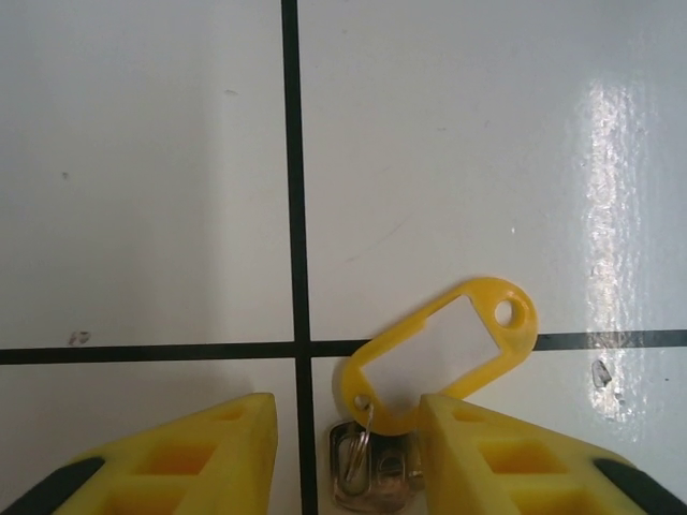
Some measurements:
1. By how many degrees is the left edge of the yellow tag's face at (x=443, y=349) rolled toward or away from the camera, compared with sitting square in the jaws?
away by 3 degrees
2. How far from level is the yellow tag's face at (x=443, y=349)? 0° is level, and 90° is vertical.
1 degree
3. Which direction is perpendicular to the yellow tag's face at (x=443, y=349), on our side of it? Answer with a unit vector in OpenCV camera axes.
(-0.05, 0.03, -1.00)
